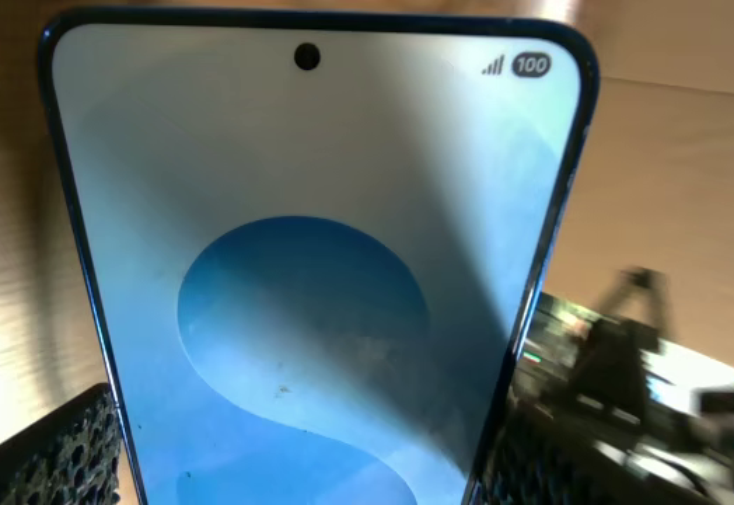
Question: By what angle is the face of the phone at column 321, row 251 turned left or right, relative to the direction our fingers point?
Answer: left by 2 degrees

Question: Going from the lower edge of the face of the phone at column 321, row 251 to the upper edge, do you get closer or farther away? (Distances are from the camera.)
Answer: closer

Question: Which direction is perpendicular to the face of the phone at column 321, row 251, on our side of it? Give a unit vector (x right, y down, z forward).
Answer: (0.08, 0.39, -0.92)

